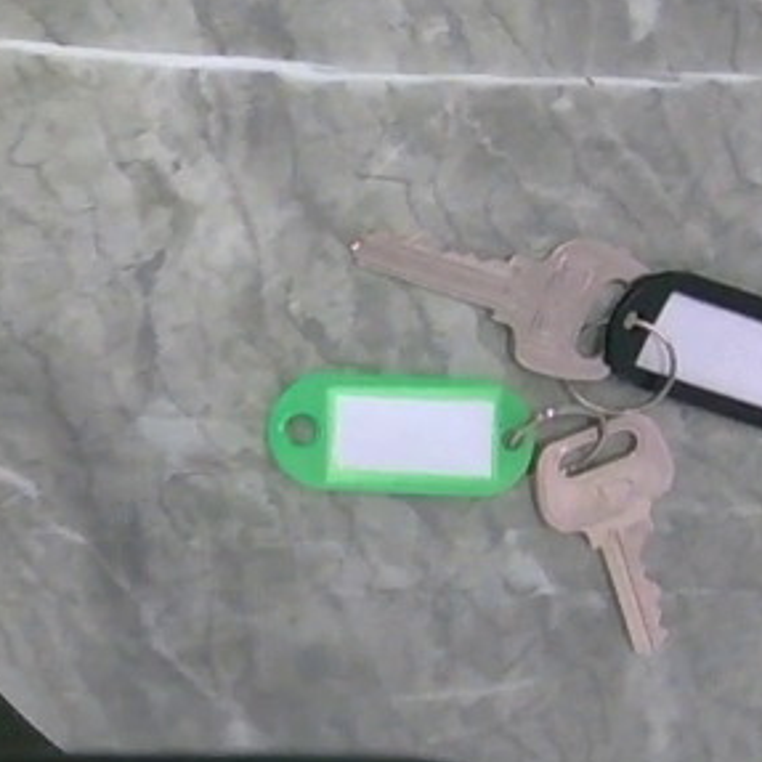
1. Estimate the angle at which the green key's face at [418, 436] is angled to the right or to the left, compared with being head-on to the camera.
right by 22 degrees
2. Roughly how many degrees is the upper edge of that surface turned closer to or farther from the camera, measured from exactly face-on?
closer by 9 degrees
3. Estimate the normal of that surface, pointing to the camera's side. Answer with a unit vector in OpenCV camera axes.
x=0.34, y=0.11, z=-0.93
